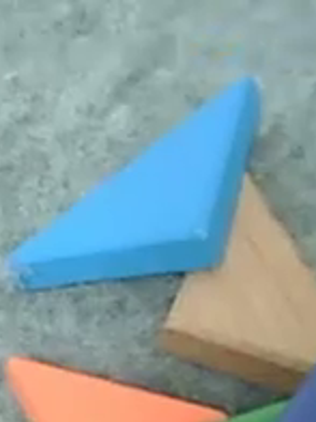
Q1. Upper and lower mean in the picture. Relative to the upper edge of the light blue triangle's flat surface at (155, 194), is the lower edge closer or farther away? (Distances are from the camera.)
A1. closer

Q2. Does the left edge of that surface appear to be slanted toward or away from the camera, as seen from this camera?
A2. away

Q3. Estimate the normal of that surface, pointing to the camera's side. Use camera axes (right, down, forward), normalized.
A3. [-0.30, -0.67, -0.68]

